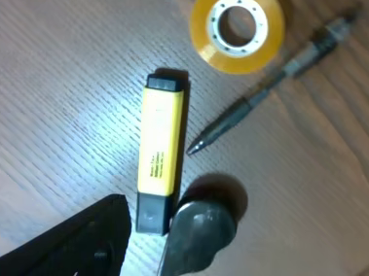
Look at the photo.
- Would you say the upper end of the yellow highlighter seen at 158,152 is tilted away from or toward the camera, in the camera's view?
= toward the camera
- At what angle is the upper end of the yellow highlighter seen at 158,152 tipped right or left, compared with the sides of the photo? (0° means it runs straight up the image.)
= 4° right
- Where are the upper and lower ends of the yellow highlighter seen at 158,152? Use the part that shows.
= 163,75 and 153,235
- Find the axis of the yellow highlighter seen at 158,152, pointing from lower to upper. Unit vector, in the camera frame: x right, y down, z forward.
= x=0.07, y=-0.92, z=-0.38
